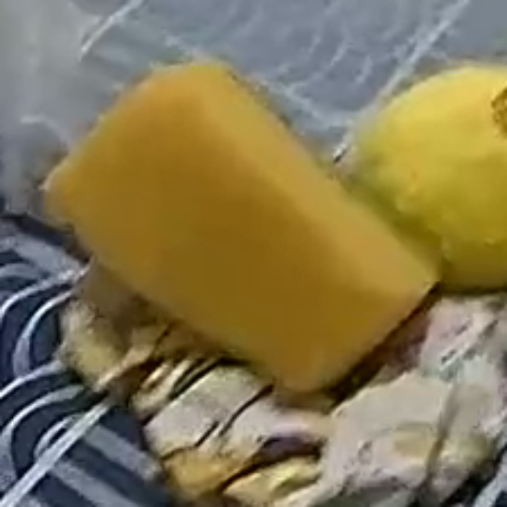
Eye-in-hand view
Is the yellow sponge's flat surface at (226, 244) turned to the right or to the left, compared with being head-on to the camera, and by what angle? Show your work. Normal (right, down, forward): (-0.36, 0.18, -0.92)
Result: 23 degrees to the left
